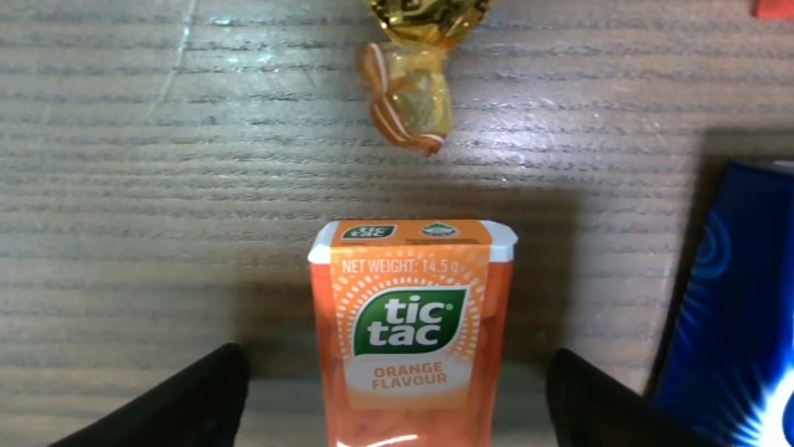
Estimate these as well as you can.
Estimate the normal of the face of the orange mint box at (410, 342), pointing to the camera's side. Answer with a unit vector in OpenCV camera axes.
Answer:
x=0.05, y=0.34, z=-0.94
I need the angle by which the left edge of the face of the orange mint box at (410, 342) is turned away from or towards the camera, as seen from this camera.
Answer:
5° towards the camera
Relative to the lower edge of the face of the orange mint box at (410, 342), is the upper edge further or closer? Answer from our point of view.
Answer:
Closer
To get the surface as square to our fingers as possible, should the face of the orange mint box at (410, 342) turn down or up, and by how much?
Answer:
Turn it 6° down
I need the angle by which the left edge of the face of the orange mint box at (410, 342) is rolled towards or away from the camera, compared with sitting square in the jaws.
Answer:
5° towards the camera
